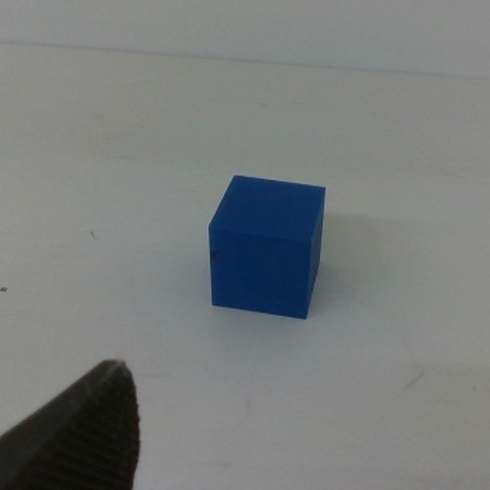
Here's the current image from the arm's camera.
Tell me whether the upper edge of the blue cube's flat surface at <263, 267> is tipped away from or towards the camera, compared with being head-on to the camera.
Towards.

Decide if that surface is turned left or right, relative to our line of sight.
Left.

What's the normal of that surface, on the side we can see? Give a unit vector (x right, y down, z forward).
[-0.24, 0.60, -0.77]

